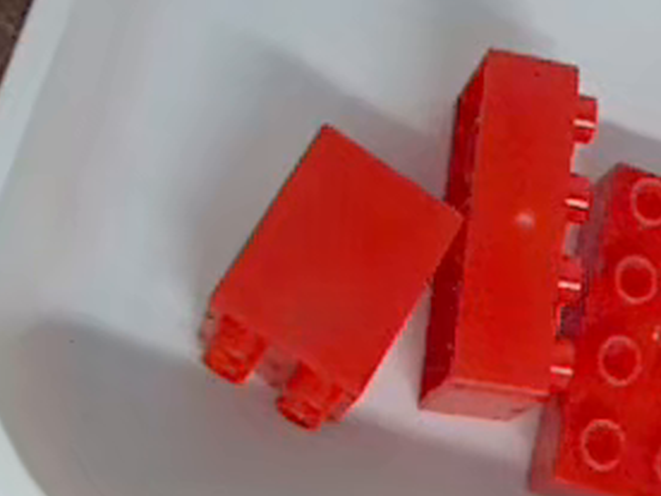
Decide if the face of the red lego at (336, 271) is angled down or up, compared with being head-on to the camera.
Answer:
Up
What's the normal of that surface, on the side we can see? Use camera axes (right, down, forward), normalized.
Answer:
[0.12, -0.23, -0.97]
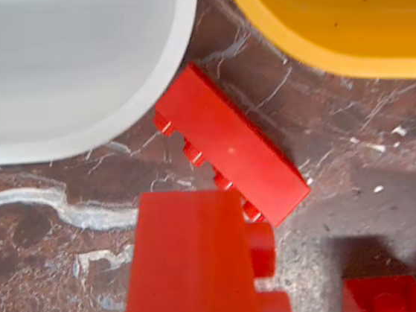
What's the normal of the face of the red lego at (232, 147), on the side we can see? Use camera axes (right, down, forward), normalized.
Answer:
[0.04, 0.26, -0.97]
